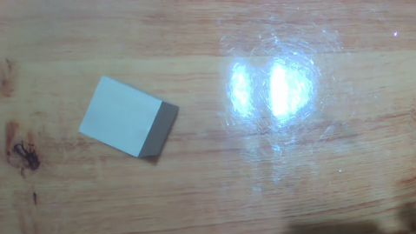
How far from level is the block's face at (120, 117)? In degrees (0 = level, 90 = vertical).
1 deg
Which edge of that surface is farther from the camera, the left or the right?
left
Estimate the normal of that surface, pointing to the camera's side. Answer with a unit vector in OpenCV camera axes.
x=-0.17, y=-0.07, z=-0.98
